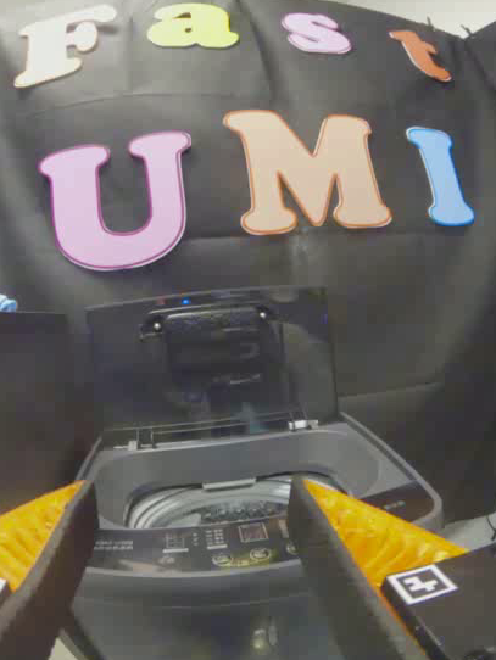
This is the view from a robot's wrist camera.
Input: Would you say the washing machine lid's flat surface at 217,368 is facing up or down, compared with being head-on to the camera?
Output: down
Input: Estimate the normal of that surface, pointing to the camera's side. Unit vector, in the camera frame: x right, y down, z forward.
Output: x=0.12, y=0.09, z=-0.99
